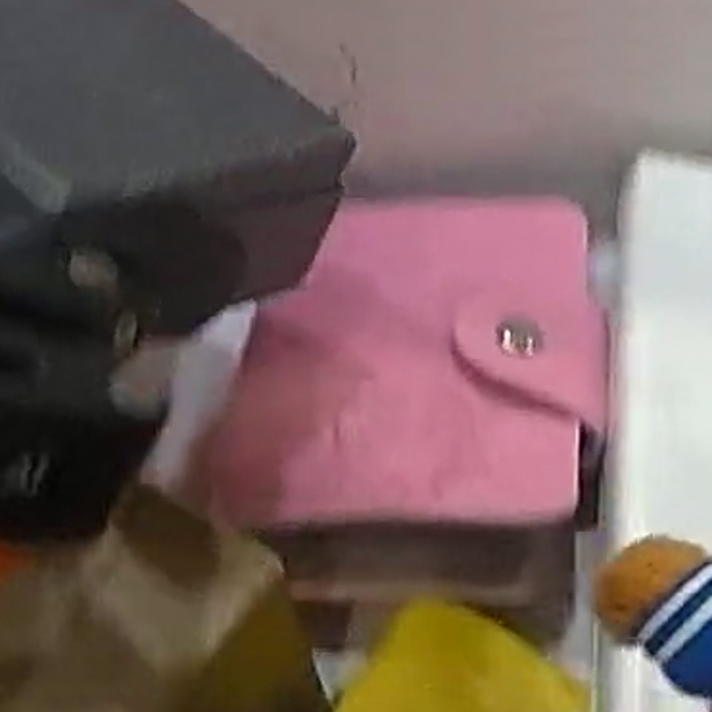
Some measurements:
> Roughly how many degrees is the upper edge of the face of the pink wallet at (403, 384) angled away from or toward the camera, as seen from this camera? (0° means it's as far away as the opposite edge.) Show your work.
Normal (right, down, forward): x=-0.08, y=-0.71, z=-0.70
Result: away by 45 deg
